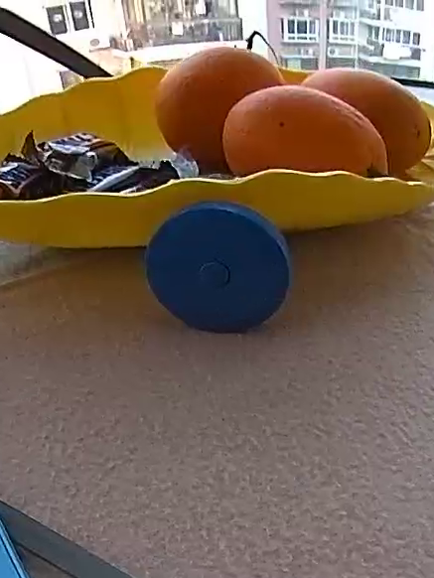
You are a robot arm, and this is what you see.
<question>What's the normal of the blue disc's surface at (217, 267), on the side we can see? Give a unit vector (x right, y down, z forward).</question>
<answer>(-0.15, 0.37, -0.92)</answer>
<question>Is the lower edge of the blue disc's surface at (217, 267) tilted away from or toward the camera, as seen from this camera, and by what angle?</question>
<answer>Away by 20 deg.</answer>
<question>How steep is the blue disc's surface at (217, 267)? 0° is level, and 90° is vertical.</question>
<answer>79 deg.</answer>
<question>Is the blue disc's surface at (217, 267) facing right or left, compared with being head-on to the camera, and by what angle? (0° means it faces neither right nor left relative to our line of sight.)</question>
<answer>Left by 9 deg.</answer>
